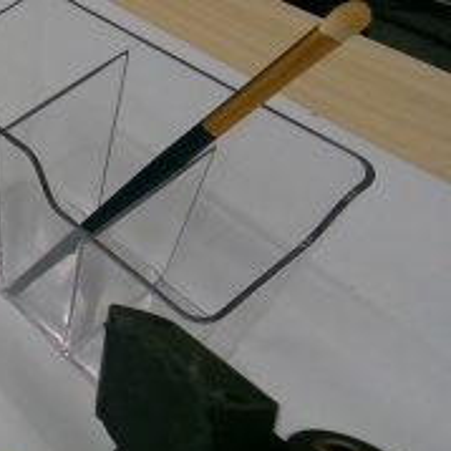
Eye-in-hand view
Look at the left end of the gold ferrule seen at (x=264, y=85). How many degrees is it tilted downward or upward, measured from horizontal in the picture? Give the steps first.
Ends: left (x=208, y=129); right (x=330, y=34)
Result: downward by 38 degrees

